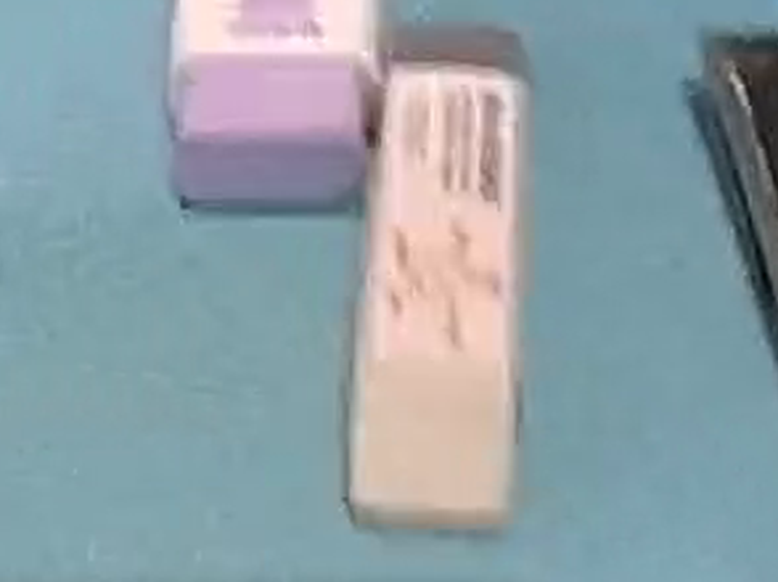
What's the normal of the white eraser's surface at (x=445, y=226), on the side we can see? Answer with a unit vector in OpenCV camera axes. (0.04, -0.67, -0.74)
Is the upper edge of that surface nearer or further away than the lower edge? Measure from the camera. Further away.
